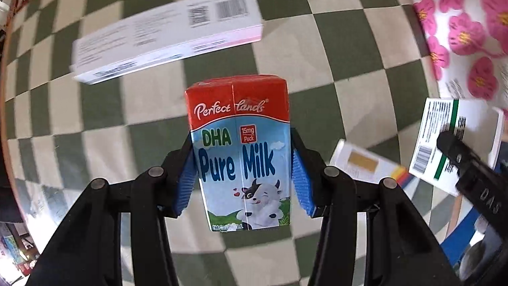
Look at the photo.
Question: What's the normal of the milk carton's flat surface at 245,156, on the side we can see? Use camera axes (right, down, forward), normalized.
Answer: x=0.09, y=0.26, z=-0.96

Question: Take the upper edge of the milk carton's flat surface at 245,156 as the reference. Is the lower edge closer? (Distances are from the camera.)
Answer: No

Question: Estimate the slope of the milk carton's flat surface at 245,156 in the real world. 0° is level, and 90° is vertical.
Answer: 9°

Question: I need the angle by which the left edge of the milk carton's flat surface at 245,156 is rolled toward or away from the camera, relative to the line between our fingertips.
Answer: 1° toward the camera

